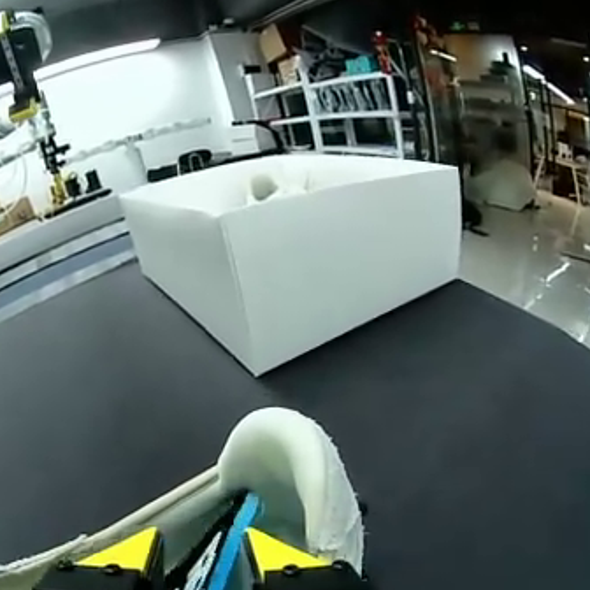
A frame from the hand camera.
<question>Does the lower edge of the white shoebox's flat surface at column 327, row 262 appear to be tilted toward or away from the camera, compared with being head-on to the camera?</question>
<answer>Away from the camera</answer>
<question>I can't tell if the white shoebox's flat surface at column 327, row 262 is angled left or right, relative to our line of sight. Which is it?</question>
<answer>Right</answer>
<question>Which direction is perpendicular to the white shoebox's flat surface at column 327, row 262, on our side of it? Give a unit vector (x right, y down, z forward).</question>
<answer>[0.58, 0.35, -0.74]</answer>
